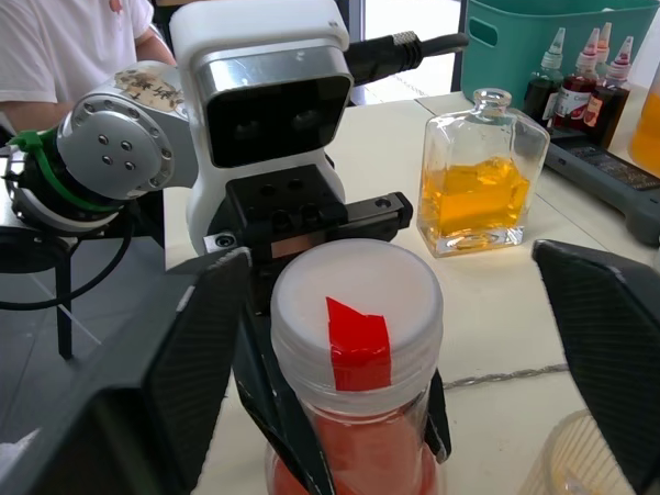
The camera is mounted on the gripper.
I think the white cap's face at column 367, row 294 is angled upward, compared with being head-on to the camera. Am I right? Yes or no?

yes

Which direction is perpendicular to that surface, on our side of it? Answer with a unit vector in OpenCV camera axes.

[-0.03, -0.81, -0.58]

